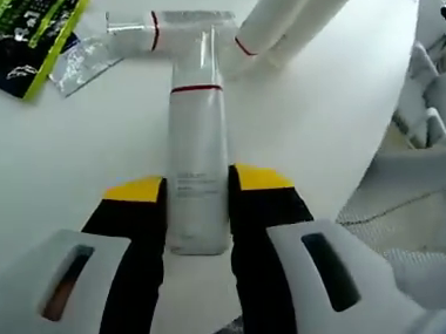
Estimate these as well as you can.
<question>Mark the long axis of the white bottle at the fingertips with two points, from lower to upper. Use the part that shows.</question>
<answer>(197, 254) and (196, 30)</answer>
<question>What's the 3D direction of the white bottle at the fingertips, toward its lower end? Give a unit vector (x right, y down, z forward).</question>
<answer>(0.04, 0.99, -0.15)</answer>
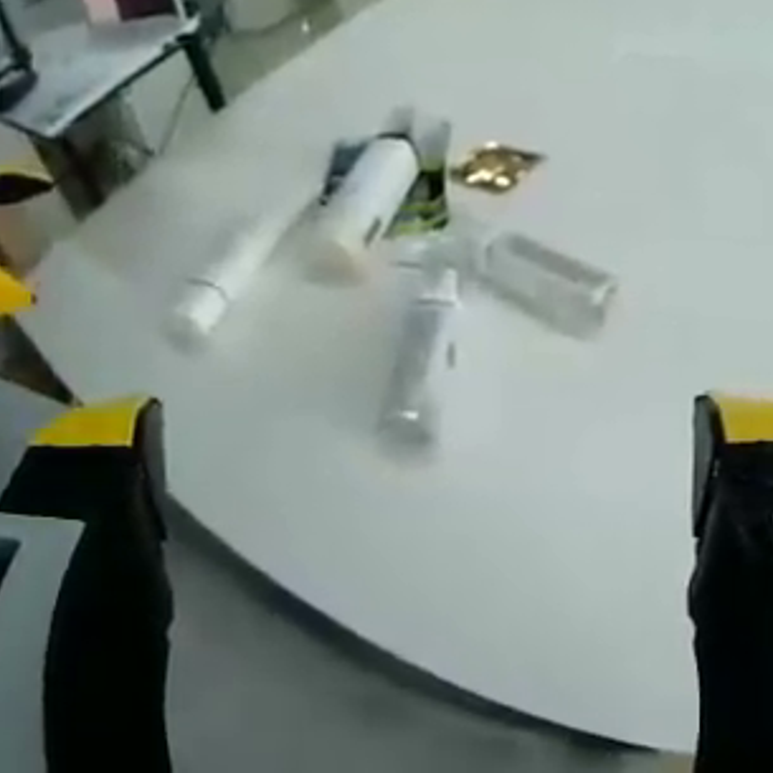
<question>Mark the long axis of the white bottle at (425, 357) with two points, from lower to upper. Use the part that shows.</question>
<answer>(403, 445) and (445, 268)</answer>
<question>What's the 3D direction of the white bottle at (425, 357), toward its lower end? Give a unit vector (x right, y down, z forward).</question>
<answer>(-0.24, 0.86, -0.44)</answer>
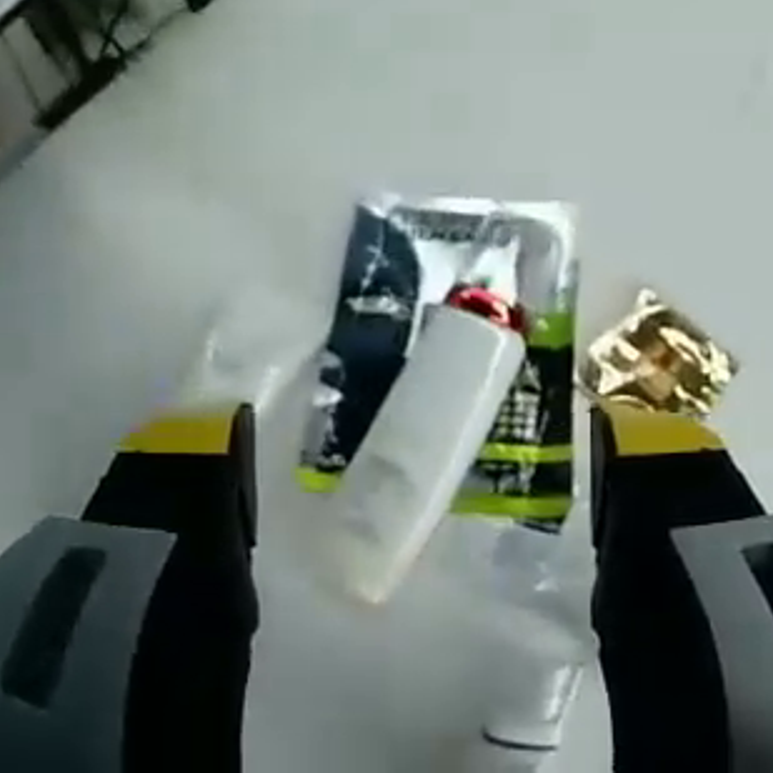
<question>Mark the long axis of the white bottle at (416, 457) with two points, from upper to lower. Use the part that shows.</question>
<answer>(483, 317) and (344, 591)</answer>
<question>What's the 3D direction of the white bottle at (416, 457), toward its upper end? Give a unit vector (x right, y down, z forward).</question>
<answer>(0.45, -0.88, 0.13)</answer>
